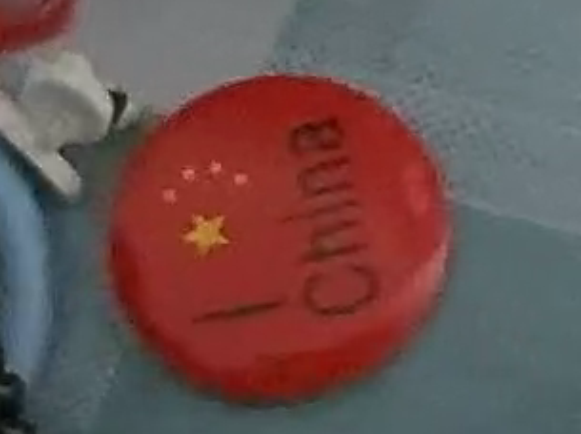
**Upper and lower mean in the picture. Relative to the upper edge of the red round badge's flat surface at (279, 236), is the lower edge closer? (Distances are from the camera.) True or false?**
True

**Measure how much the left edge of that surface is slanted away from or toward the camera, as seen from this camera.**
Away by 9°

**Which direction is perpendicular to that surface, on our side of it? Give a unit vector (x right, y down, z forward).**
[-0.14, -0.32, -0.94]

